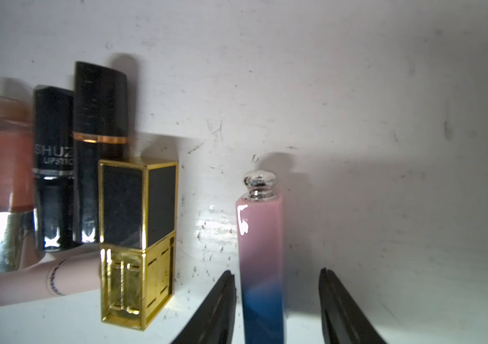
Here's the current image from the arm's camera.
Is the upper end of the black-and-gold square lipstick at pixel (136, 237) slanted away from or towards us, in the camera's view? Towards us.
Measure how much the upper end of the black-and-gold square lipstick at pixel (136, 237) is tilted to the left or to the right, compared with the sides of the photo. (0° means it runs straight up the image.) 2 degrees to the right.
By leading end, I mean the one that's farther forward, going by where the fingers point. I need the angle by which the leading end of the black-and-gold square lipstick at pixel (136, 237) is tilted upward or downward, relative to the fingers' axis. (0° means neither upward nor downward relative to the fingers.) 72 degrees upward.
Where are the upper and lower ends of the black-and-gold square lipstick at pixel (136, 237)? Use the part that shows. (138, 157) and (134, 333)
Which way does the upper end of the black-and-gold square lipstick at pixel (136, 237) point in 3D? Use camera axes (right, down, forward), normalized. (0.10, -0.98, -0.17)
